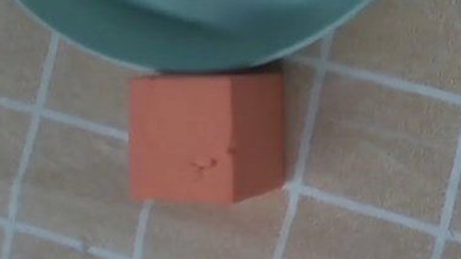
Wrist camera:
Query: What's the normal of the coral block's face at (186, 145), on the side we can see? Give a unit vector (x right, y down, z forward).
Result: (-0.44, 0.10, -0.89)
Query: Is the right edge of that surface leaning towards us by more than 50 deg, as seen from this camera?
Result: nope
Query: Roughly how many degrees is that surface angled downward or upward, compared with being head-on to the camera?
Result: down by 7 deg
